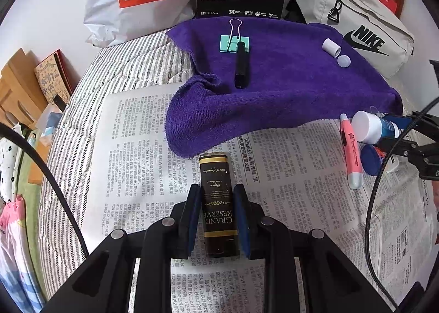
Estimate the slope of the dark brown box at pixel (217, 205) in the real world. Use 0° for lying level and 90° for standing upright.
1 deg
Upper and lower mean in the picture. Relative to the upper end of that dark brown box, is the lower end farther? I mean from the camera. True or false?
false
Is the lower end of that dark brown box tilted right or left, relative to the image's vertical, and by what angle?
right by 4 deg
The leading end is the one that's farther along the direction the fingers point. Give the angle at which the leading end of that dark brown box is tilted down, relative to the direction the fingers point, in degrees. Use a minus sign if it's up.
-45
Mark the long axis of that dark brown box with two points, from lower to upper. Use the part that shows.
(221, 257) and (213, 152)
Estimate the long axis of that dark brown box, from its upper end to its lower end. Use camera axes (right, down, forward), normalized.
x=0.08, y=0.89, z=-0.45
